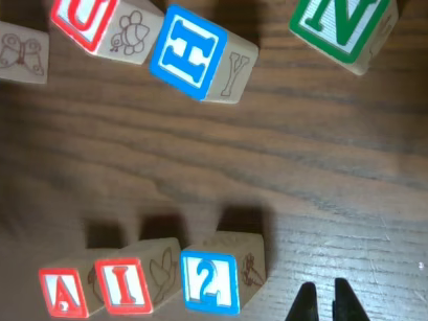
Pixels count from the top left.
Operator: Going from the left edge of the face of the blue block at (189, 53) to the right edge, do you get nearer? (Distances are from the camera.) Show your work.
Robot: Normal (right, down, forward): [-0.53, 0.10, -0.84]
Result: Yes
